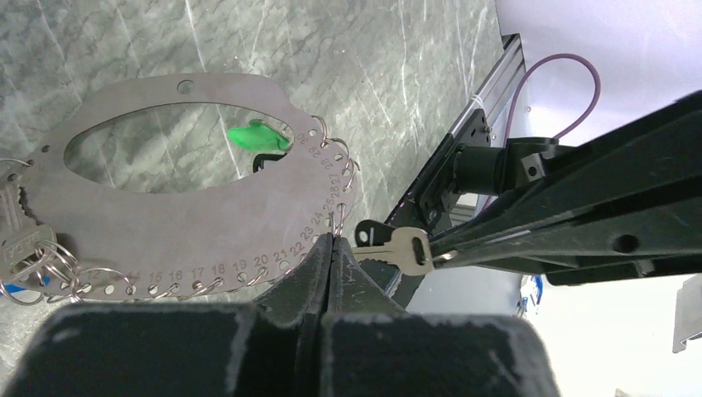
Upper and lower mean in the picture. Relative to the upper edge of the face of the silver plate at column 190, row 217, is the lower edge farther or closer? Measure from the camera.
Closer
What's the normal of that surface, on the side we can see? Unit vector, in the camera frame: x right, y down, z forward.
(-0.03, -0.40, -0.92)
